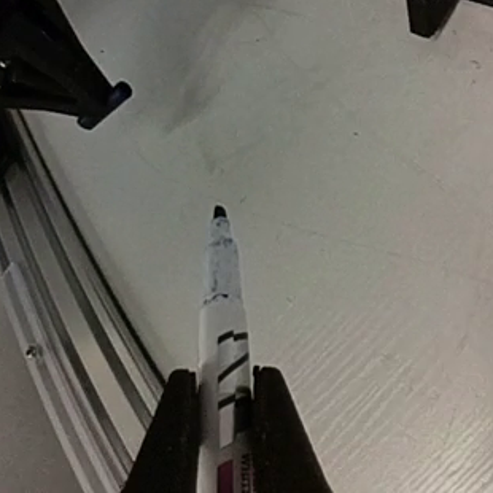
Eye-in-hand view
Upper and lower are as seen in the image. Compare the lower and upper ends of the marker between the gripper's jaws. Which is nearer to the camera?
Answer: lower
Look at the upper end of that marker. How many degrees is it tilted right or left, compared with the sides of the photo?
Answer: 1° left
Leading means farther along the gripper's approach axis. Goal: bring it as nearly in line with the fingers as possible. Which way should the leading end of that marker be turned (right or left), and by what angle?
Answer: turn it 1° right
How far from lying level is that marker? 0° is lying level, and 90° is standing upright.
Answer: 25°
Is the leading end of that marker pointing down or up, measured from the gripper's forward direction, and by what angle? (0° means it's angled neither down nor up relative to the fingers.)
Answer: 3° up
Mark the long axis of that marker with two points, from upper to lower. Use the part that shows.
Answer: (222, 205) and (226, 492)
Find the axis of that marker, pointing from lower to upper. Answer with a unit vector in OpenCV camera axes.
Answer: [-0.04, -0.68, 0.73]
